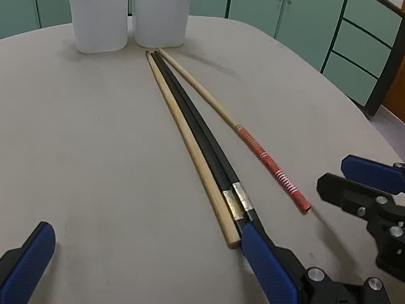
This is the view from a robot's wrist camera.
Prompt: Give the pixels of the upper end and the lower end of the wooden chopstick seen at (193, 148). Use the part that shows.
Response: (145, 51) and (235, 247)

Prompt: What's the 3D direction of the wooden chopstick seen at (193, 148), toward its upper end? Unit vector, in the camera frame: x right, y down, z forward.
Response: x=-0.35, y=-0.72, z=0.61

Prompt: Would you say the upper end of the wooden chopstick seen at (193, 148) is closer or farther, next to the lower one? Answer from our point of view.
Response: Farther.

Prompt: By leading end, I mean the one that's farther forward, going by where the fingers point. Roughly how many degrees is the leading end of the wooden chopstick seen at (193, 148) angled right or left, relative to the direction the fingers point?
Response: 14 degrees left.

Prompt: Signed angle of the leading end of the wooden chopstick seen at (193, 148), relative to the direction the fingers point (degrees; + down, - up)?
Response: -33

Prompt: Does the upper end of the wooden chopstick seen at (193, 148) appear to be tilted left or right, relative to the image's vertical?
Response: Left.

